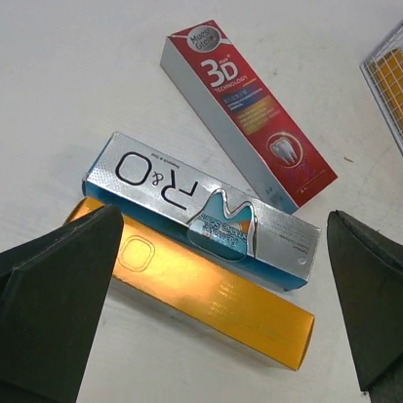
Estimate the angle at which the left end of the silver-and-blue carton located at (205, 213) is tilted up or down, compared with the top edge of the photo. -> 27° up
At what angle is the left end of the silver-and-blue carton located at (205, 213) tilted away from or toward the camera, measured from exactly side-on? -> 7° toward
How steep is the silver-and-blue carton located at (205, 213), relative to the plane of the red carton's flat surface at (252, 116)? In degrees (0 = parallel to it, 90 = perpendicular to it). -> 1°
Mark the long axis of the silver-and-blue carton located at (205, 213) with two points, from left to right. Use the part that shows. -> (96, 157) and (313, 267)
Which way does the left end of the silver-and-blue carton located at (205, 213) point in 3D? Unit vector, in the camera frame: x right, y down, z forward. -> x=-0.89, y=-0.45, z=-0.09
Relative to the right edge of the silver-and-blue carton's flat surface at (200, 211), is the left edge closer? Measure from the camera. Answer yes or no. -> Yes
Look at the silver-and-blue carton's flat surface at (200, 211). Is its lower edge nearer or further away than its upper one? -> Nearer
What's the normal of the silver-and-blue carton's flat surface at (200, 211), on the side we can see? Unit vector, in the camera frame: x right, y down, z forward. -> x=0.23, y=-0.28, z=-0.93
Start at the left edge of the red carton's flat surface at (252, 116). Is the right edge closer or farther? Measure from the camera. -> Farther
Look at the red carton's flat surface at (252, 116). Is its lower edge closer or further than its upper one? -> Closer
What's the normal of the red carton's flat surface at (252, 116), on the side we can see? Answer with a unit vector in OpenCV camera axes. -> x=0.24, y=-0.31, z=-0.92
